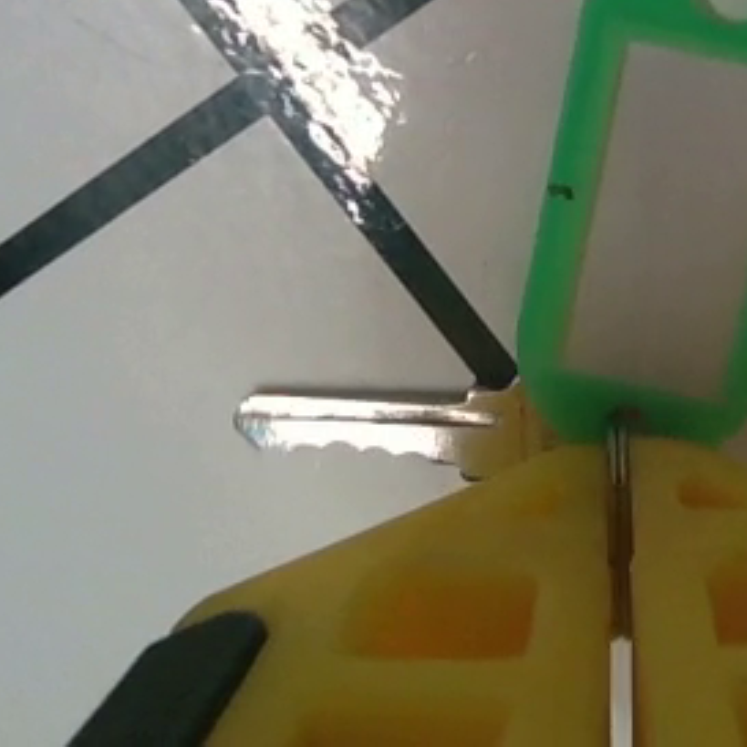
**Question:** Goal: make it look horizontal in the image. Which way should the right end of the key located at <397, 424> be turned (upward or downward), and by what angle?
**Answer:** Turn it up by 5°.

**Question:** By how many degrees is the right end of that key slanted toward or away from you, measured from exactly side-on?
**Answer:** Toward by 11°.

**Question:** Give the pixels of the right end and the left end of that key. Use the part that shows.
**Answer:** <551, 436> and <236, 410>

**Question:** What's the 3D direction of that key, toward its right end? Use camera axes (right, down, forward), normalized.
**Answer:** x=0.97, y=0.10, z=-0.22

